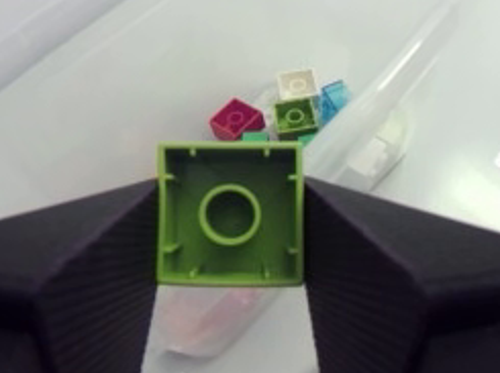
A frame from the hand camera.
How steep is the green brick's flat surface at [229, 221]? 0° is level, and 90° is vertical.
24°

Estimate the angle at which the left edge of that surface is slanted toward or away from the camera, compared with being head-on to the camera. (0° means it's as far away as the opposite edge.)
away by 5°

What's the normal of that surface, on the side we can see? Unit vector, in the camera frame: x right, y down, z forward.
(-0.04, -0.12, -0.99)

